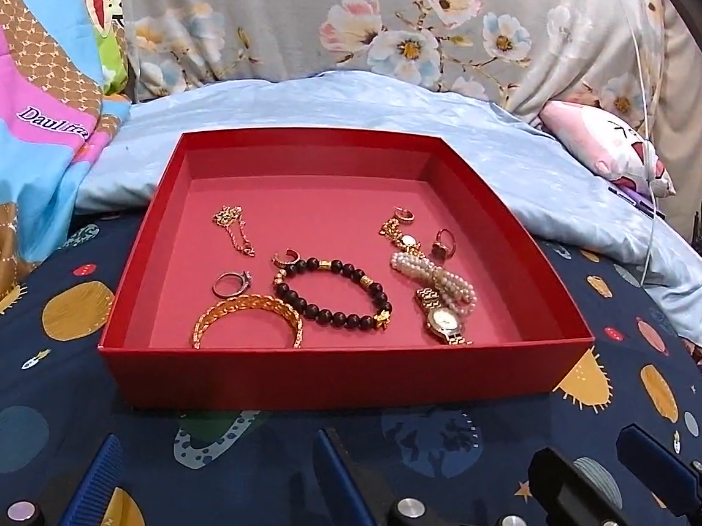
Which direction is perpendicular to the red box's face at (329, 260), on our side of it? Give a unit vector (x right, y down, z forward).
[0.15, -0.77, -0.62]

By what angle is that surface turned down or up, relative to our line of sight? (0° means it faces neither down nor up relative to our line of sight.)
Up by 51 degrees

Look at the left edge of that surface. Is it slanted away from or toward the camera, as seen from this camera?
Toward

